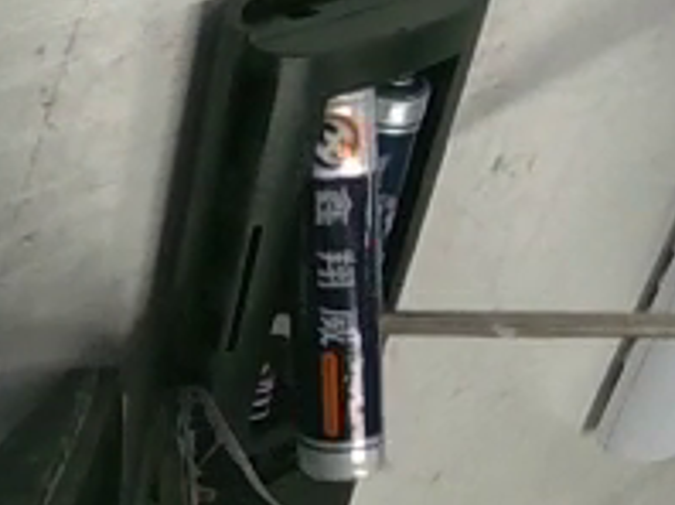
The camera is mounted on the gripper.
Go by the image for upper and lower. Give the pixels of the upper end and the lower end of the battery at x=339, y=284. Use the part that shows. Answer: x=343, y=90 and x=335, y=480
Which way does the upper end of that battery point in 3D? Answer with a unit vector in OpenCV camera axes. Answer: x=0.01, y=-0.83, z=-0.55
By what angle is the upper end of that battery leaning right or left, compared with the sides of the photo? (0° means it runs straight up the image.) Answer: right by 1°
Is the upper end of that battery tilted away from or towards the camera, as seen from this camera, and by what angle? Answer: towards by 36°
